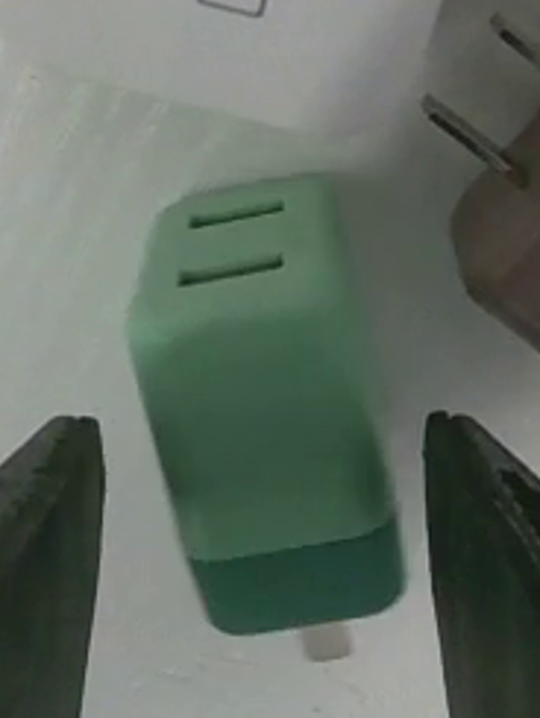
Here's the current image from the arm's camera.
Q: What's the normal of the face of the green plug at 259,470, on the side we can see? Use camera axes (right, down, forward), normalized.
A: x=-0.04, y=0.42, z=-0.91
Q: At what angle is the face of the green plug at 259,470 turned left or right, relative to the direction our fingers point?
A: 2 deg left
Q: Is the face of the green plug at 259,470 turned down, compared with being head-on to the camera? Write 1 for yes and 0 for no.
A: 1
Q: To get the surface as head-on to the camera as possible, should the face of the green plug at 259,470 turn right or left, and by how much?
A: turn it 3 deg right
